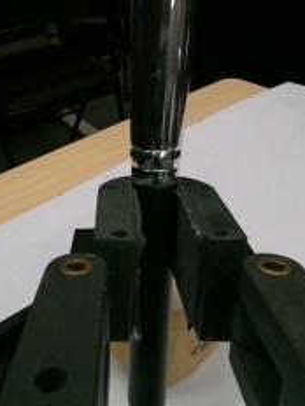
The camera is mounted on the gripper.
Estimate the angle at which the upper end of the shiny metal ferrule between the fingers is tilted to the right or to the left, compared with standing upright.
0°.

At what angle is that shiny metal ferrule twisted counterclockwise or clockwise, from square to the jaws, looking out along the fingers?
0°.

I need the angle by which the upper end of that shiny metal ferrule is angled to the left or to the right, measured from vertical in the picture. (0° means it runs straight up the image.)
2° to the right.

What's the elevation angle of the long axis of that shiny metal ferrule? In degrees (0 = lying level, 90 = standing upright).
77°.

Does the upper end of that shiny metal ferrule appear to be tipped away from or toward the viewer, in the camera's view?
Toward the viewer.

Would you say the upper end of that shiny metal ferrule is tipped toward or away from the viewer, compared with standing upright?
Away from the viewer.

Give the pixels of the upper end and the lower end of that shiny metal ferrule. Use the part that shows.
161,0 and 155,184

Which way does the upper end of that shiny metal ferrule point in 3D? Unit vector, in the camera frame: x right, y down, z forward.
[0.02, -0.89, -0.45]

